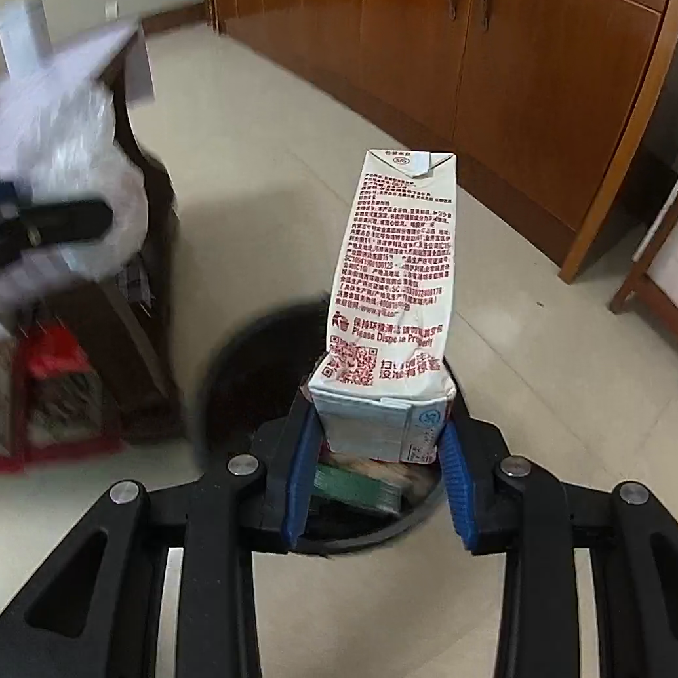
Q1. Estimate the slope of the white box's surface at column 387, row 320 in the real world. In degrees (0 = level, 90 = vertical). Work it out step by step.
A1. Normal (right, down, forward): x=-0.10, y=-0.43, z=-0.90
Up: x=-0.01, y=-0.55, z=-0.84
Result: 9 deg

